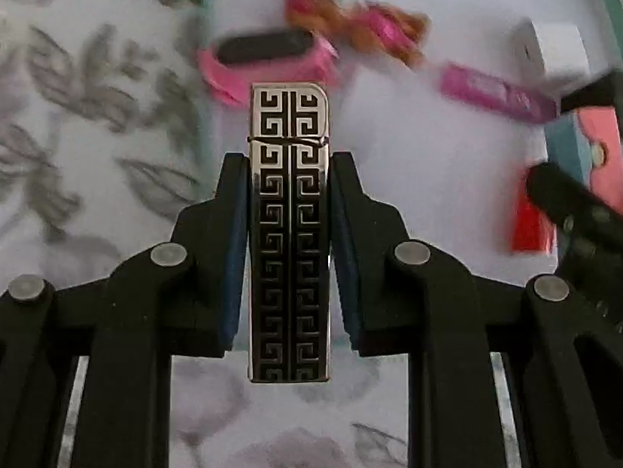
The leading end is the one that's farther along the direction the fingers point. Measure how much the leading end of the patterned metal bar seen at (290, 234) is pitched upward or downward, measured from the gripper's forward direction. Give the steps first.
Ends: upper (290, 83); lower (288, 382)
Axis, lower to upper (right, down, forward): x=0.00, y=-0.99, z=-0.14
Fingers: x=-0.07, y=-0.62, z=0.78
Result: up by 60 deg
